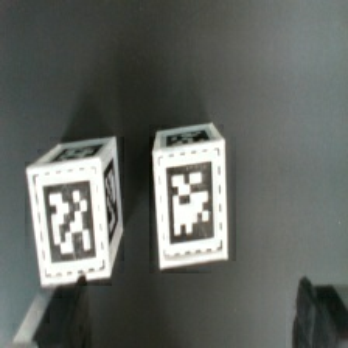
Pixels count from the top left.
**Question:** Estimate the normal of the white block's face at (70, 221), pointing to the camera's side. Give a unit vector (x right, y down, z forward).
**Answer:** (0.02, 0.23, -0.97)

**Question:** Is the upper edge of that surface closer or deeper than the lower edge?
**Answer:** Closer

